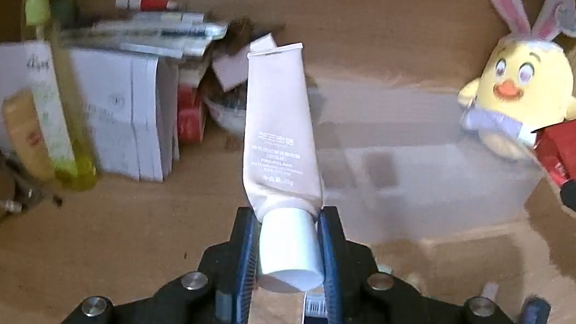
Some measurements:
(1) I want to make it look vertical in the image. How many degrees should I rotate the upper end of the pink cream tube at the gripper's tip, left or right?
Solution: Turn it right by 5 degrees
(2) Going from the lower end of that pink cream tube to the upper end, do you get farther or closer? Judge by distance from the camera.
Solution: Farther
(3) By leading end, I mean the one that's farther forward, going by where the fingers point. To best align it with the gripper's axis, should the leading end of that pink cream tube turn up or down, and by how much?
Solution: Turn it down by 25 degrees
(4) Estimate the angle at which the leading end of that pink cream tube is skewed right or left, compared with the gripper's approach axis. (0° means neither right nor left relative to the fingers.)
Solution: Left by 4 degrees
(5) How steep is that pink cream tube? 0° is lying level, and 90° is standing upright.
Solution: 6 degrees
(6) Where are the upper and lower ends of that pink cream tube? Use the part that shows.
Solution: <273, 45> and <293, 292>
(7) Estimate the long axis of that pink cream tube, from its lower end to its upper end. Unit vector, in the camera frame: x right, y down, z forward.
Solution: x=-0.07, y=-0.71, z=0.70
